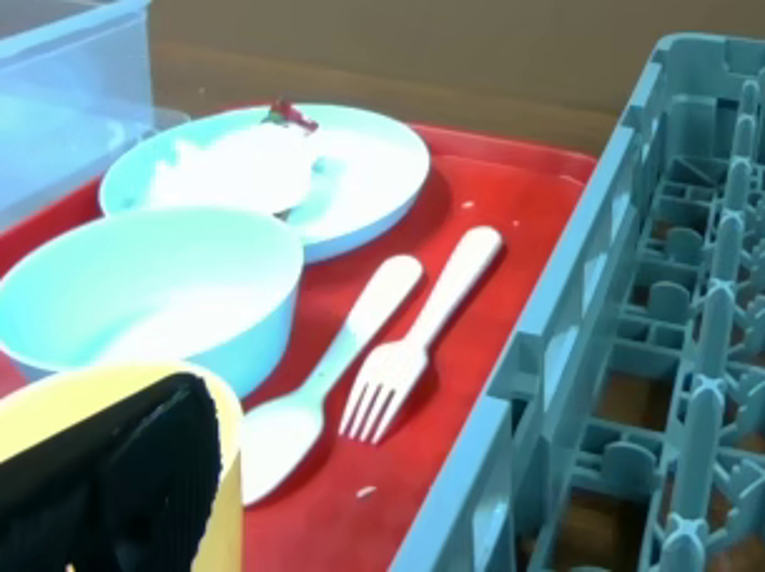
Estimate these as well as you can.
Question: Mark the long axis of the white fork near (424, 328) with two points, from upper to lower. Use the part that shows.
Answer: (492, 229) and (349, 437)

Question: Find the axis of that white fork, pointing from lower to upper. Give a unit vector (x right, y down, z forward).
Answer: [0.43, -0.53, 0.73]

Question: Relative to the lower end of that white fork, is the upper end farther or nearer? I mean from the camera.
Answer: Farther.

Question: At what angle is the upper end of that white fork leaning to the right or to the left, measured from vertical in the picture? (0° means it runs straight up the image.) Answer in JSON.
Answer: {"direction": "right", "degrees": 34}

